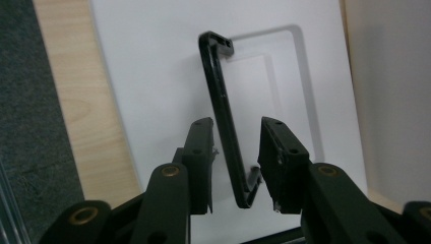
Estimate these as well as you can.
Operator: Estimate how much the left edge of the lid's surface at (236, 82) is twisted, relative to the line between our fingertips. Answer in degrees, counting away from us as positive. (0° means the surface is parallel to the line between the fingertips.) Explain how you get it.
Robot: Normal (right, down, forward): x=0.12, y=0.13, z=-0.98
Line between the fingertips: x=1.00, y=0.00, z=0.00
Result: -7
